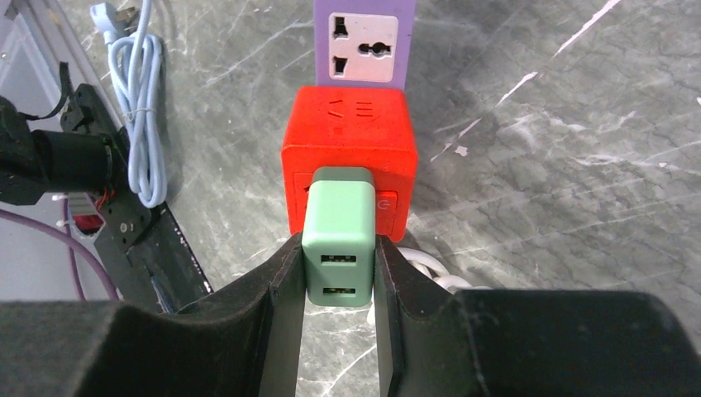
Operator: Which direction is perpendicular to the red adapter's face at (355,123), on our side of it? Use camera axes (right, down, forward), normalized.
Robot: [0.03, -0.71, -0.70]
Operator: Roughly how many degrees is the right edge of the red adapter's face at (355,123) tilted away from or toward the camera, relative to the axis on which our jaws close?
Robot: Away by 3 deg
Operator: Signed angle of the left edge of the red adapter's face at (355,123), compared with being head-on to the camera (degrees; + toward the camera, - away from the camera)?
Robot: 4
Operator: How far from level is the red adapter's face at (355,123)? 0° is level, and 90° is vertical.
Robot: 53 deg
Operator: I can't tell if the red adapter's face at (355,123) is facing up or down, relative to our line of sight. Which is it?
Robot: Up
